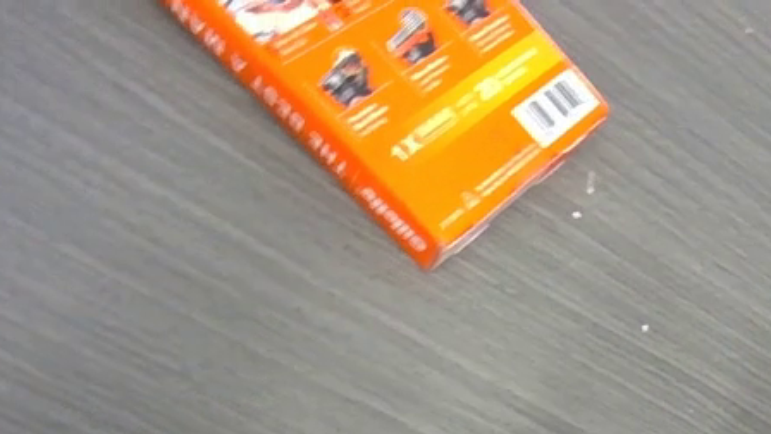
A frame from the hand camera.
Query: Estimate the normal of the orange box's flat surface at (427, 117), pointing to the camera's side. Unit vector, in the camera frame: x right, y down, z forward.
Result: x=0.16, y=-0.43, z=-0.89
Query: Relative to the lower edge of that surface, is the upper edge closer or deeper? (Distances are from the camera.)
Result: deeper
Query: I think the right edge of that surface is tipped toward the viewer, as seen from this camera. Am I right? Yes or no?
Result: no
